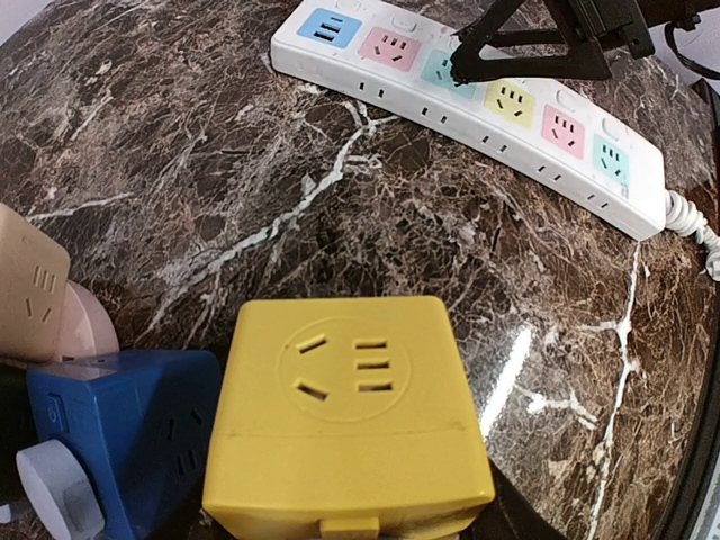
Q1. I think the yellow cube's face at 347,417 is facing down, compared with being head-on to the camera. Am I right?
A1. No

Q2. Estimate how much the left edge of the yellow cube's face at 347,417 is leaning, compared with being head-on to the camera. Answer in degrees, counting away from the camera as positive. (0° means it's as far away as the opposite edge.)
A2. 0

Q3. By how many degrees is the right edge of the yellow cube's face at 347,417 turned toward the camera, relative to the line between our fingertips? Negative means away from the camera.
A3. -2

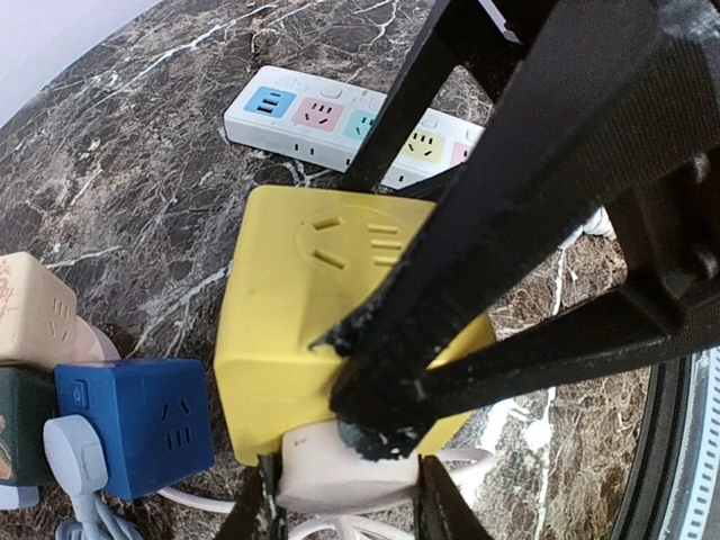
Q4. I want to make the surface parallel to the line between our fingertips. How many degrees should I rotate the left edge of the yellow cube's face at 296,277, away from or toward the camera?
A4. Turn it away from the camera by 11°

